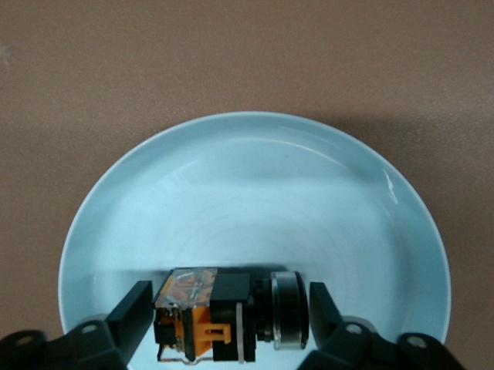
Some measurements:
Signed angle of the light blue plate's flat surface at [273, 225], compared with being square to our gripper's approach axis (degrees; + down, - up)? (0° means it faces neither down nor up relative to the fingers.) 5
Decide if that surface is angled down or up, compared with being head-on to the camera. Down
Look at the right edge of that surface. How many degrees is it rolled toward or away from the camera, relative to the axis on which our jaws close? Toward the camera by 3 degrees
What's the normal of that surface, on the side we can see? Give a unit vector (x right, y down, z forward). x=-0.05, y=0.16, z=-0.99
